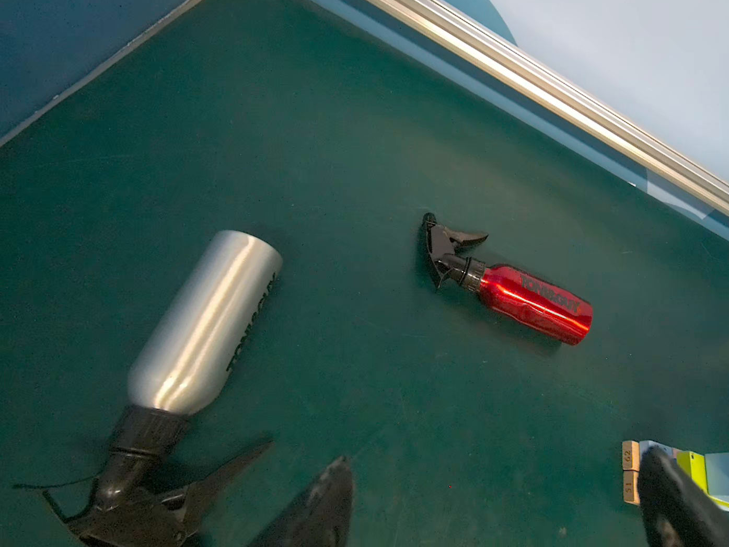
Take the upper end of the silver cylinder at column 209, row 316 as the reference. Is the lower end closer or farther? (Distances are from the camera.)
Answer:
closer
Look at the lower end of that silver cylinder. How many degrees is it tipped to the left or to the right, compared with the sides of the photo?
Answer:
26° to the left
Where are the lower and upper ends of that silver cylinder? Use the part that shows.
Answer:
column 164, row 412 and column 249, row 235
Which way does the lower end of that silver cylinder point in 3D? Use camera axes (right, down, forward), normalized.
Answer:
x=-0.27, y=0.88, z=-0.39
